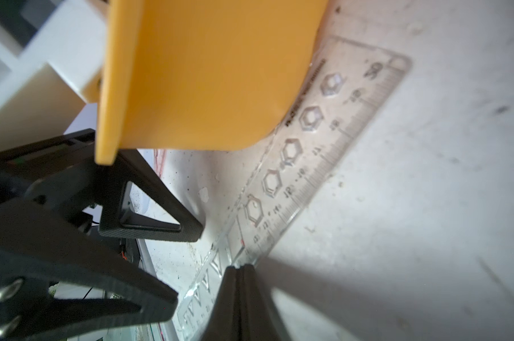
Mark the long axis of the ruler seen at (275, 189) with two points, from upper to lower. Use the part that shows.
(380, 44) and (174, 327)
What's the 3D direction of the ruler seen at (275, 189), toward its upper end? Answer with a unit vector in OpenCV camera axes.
(0.48, -0.73, -0.48)
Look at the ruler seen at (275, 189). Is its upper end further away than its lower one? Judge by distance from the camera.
no
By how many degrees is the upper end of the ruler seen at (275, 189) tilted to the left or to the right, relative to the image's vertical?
36 degrees to the right
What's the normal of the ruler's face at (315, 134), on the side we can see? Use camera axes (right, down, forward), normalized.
(-0.76, -0.03, -0.65)
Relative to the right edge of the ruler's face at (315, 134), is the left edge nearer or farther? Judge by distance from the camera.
farther
